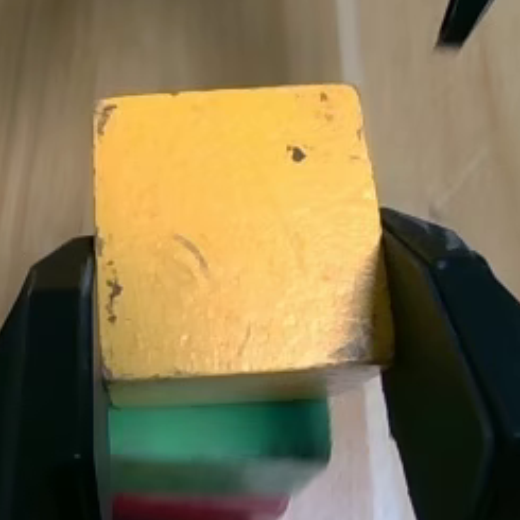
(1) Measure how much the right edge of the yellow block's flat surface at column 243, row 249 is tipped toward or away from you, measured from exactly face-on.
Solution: Away from me by 5°
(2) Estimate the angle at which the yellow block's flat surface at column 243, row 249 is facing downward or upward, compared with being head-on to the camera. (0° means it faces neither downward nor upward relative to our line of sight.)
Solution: Upward by 15°
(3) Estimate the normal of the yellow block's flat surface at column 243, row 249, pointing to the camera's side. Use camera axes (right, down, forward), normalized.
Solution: x=0.10, y=-0.25, z=-0.96
